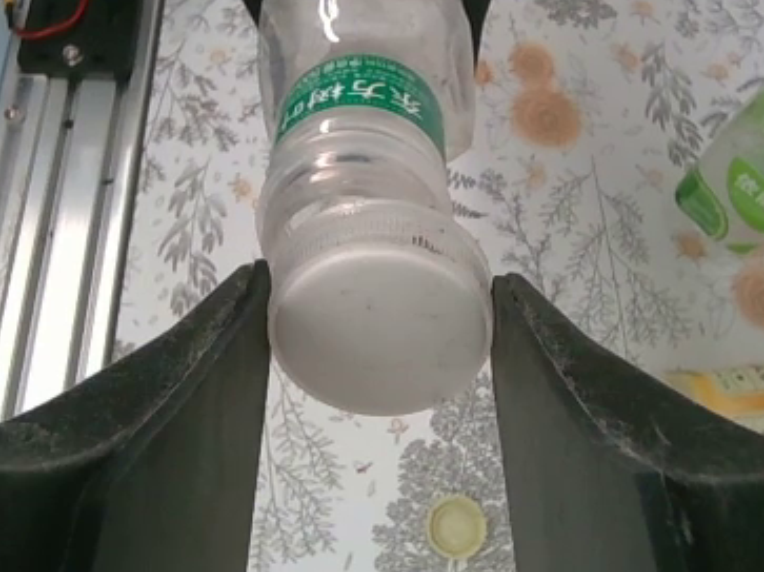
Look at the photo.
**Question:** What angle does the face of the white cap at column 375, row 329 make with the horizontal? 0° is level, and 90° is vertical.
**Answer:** 54°

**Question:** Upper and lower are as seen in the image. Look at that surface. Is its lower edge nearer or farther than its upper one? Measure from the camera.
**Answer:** farther

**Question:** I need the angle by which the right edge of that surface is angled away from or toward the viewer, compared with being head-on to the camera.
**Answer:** 2° toward the viewer

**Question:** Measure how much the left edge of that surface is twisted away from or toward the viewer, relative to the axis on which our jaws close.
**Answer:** 1° away from the viewer

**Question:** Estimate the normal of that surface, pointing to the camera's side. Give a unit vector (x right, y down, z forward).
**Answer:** (-0.02, 0.57, -0.82)

